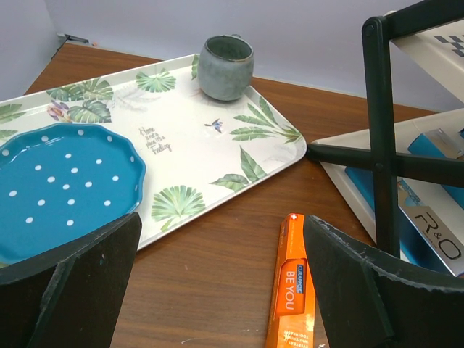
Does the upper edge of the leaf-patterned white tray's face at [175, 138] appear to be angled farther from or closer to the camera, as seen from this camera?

farther

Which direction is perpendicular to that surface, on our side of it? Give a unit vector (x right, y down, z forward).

x=0.16, y=-0.59, z=-0.79

